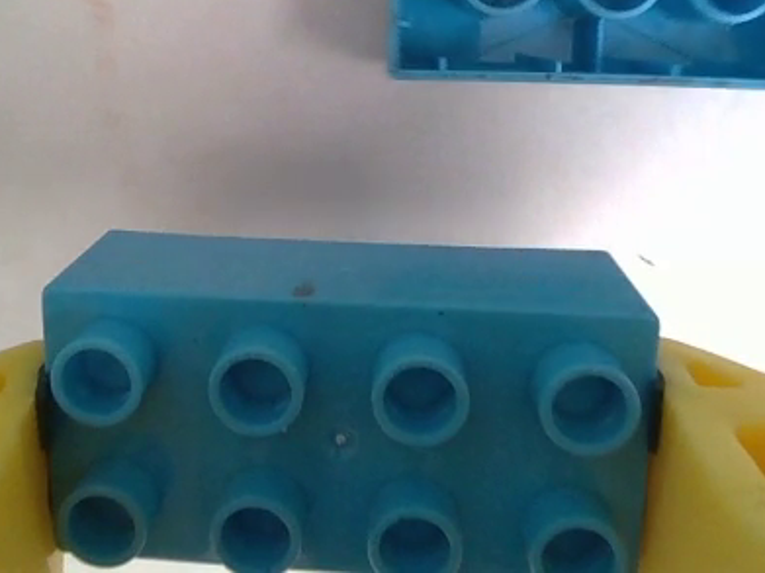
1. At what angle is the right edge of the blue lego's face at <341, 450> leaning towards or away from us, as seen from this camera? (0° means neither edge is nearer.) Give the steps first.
Normal (right, down, forward): (-0.02, 0.36, -0.93)
Result: Towards by 5°
